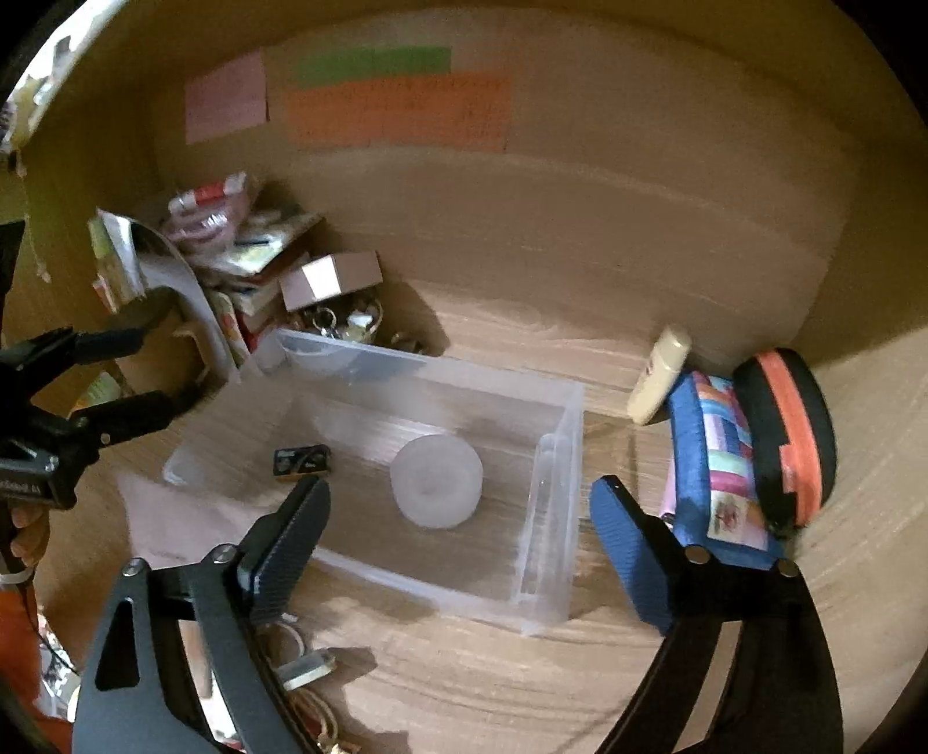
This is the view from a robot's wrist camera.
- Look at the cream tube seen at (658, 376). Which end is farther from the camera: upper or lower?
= the lower end
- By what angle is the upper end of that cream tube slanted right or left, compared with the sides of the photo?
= right by 27 degrees
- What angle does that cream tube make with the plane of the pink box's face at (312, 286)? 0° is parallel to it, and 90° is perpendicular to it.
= 17 degrees
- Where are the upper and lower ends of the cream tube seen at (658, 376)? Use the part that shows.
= (681, 328) and (633, 423)
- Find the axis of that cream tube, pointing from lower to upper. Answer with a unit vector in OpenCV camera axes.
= x=0.05, y=-0.73, z=-0.68
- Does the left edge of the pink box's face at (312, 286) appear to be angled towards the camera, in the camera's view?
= no
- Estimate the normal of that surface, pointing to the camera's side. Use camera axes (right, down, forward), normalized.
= x=-0.31, y=0.39, z=-0.87
